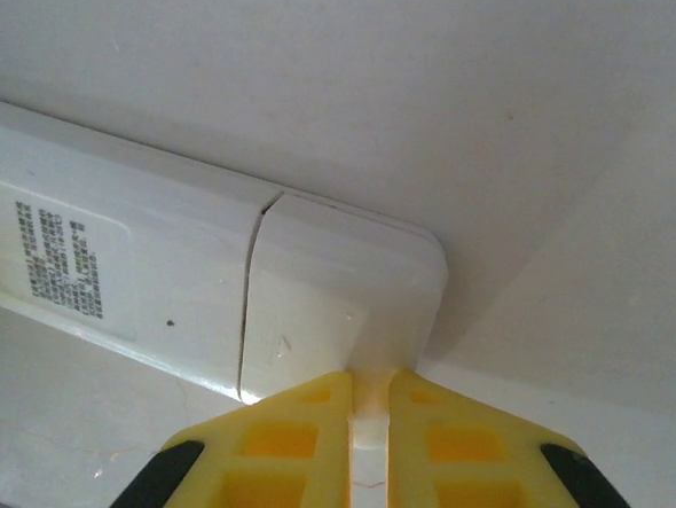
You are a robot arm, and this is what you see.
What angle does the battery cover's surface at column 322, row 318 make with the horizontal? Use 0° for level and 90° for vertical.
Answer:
6 deg
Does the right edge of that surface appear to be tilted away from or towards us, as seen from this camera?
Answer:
towards us
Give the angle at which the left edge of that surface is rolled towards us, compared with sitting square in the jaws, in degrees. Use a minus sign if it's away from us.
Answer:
-11
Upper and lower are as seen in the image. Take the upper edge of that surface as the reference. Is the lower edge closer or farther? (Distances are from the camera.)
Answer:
farther
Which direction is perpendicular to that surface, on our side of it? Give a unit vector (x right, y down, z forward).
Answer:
(-0.25, 0.47, -0.85)
